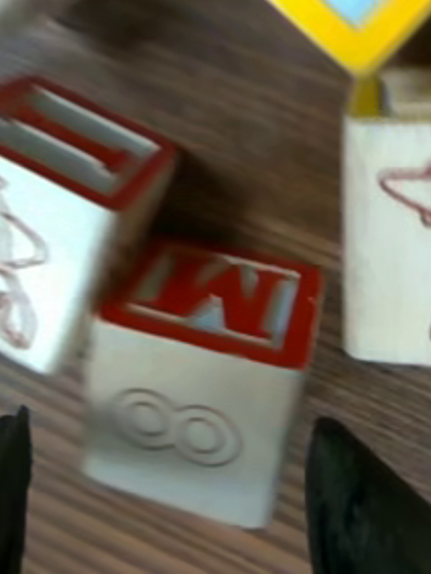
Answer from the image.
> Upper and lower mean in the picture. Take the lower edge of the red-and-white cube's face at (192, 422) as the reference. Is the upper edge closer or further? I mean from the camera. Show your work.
Normal (right, down, forward): x=-0.22, y=0.45, z=-0.86
Result: Closer
